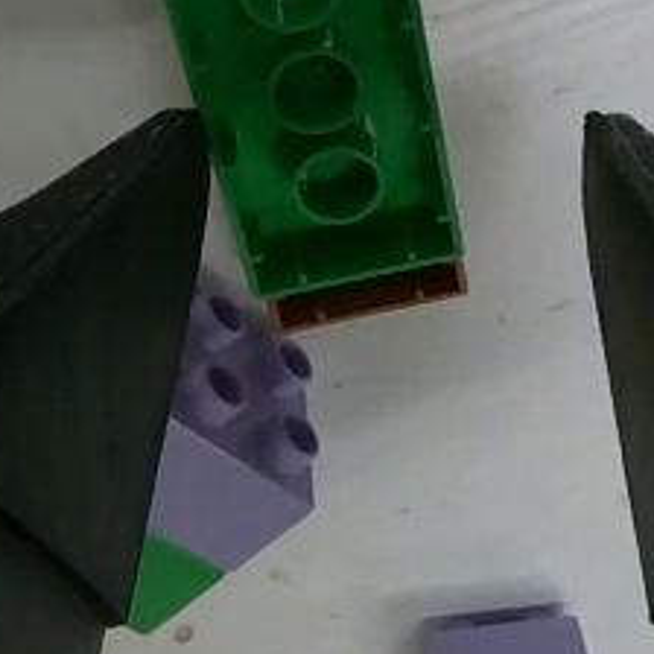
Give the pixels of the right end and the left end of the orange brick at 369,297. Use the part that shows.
465,276 and 271,318

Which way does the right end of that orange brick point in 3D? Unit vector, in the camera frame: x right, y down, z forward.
[0.98, -0.19, -0.06]

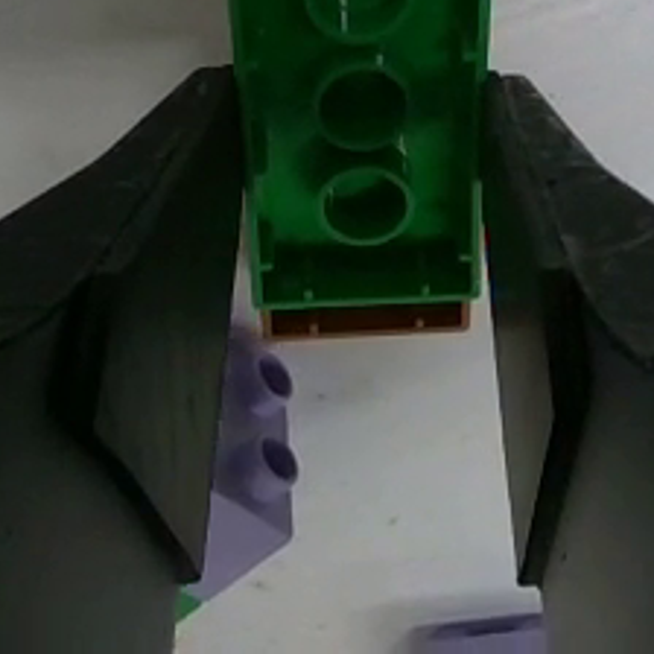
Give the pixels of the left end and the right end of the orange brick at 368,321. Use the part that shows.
267,326 and 468,317

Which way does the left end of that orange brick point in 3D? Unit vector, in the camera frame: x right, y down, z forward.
[-1.00, 0.03, 0.02]

